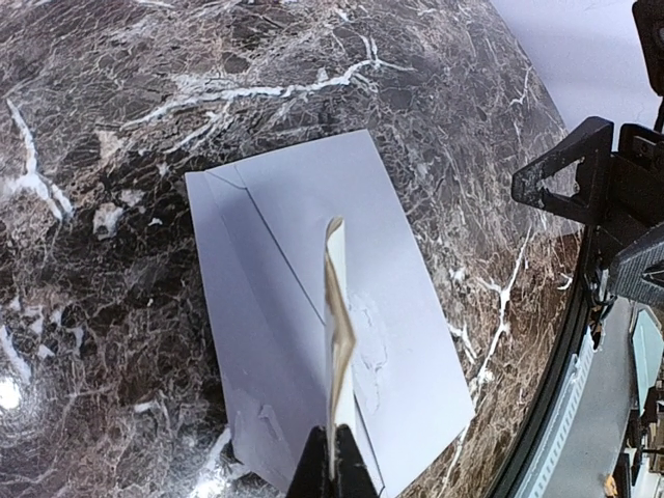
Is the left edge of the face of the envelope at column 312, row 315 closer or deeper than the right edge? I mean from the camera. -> closer
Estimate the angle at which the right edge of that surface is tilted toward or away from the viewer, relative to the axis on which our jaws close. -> 31° away from the viewer
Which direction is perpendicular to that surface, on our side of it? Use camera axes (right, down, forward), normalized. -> [0.52, -0.19, -0.83]
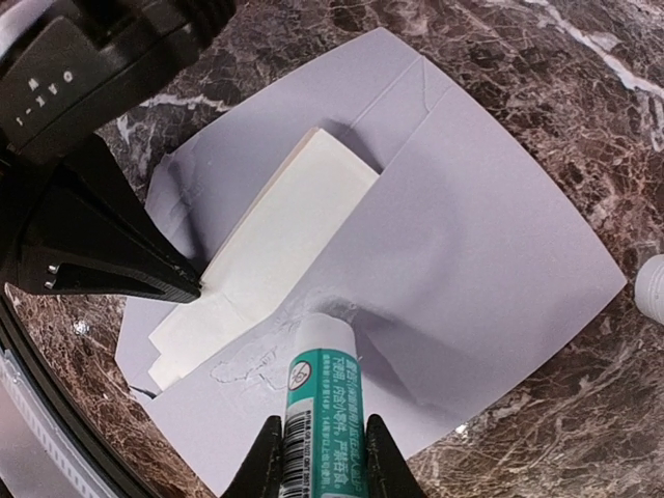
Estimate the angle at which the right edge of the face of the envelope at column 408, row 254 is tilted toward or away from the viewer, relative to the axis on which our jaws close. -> 19° toward the viewer
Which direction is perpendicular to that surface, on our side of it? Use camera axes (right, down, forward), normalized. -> [-0.30, 0.07, -0.95]
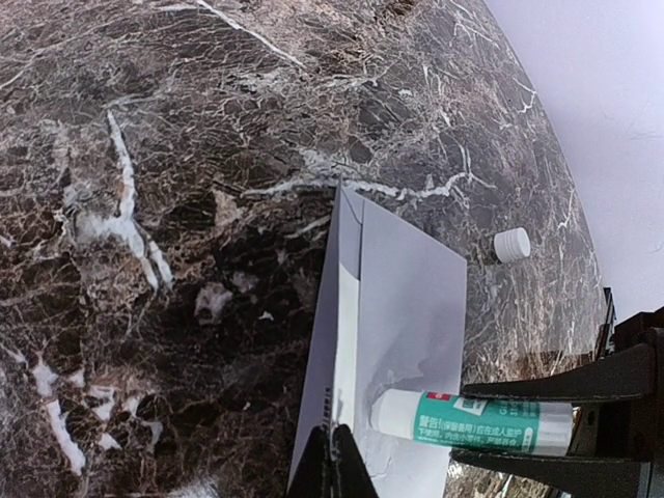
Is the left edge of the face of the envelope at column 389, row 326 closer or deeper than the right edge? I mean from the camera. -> closer
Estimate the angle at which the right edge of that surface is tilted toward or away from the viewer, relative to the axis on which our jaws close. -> 38° away from the viewer
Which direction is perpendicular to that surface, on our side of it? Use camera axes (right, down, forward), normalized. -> [0.62, -0.22, -0.75]
